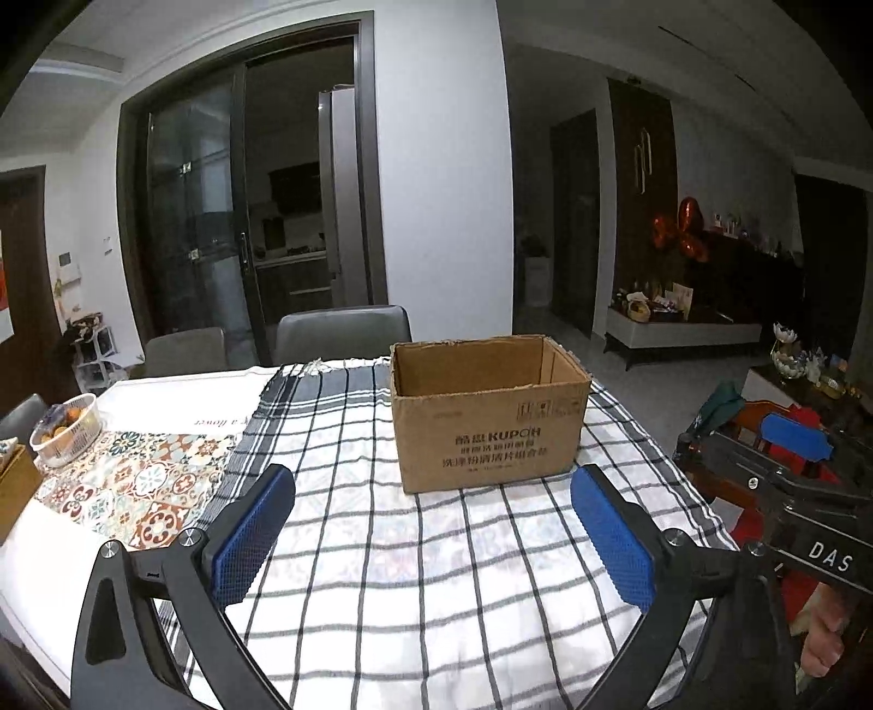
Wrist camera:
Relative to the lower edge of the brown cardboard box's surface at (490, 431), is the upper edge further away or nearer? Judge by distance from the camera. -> Nearer
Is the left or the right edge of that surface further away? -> The right edge
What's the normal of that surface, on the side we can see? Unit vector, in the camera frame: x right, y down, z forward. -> (0.09, 0.43, -0.90)
